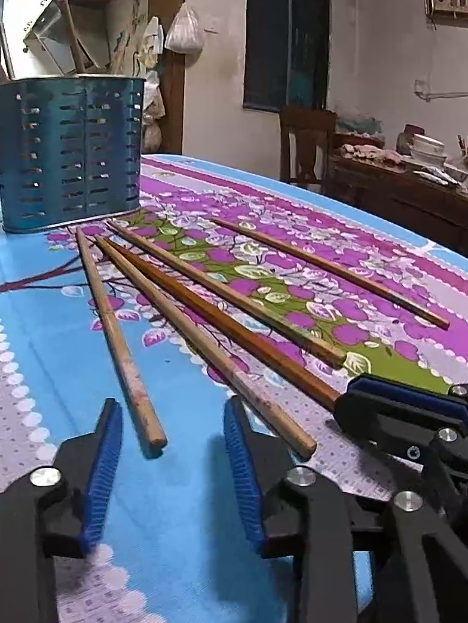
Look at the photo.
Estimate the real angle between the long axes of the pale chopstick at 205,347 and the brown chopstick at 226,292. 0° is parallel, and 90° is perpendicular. 8 degrees
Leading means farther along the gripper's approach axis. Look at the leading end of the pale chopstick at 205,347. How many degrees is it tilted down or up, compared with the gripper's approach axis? up by 17 degrees
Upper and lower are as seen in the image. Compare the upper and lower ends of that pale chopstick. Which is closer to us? the lower end
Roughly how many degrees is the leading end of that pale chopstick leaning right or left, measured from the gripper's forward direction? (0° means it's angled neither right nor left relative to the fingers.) left by 29 degrees
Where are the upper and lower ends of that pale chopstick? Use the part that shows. 97,238 and 312,455
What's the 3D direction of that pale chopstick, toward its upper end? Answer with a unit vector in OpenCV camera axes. x=-0.59, y=-0.48, z=0.65
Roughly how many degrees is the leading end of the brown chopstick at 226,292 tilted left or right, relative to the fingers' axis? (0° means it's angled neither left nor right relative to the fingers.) left by 37 degrees
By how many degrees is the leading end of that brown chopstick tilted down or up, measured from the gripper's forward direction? up by 17 degrees
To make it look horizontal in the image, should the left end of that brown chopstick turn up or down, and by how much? turn it down by 31 degrees
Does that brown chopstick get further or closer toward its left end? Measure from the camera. further
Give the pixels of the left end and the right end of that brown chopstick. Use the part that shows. 107,224 and 342,364
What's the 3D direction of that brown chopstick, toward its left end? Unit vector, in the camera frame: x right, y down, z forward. x=-0.70, y=-0.44, z=0.56
